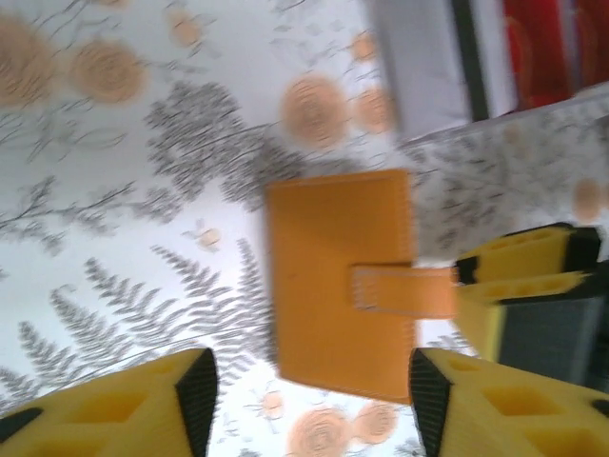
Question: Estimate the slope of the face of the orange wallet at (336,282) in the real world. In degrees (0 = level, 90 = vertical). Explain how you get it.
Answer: Normal (right, down, forward): (-0.50, 0.07, -0.87)
Up: (0.38, 0.05, -0.92)
Result: 52 degrees

